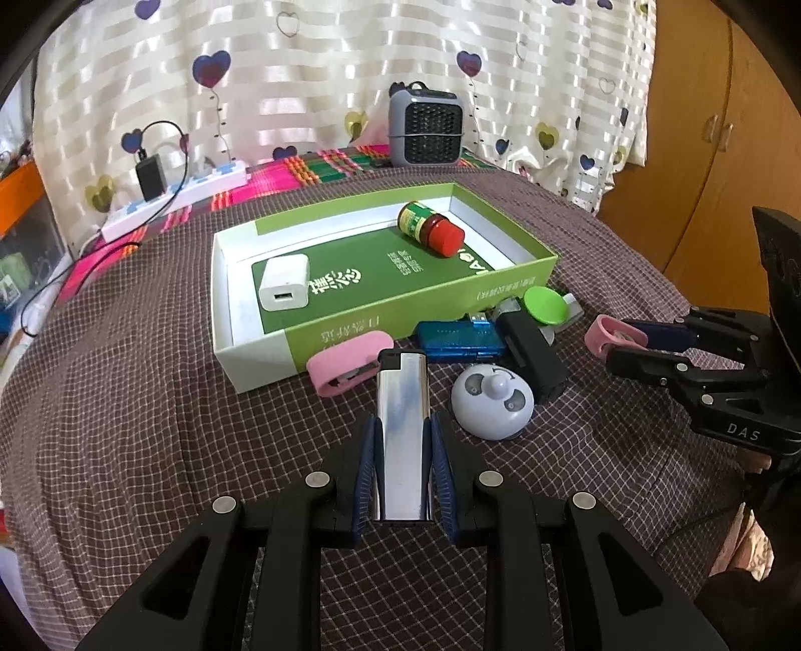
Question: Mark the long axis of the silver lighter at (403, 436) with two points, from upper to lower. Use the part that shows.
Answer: (404, 349) and (401, 523)

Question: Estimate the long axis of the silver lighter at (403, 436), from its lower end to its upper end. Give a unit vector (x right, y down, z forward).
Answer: x=0.02, y=-0.73, z=0.68

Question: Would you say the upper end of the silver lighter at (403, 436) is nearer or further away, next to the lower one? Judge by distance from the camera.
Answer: Further away.

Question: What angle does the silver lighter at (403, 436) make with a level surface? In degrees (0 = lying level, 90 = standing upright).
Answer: 1°.

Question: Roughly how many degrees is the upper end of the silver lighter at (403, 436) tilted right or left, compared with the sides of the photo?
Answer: 1° right.

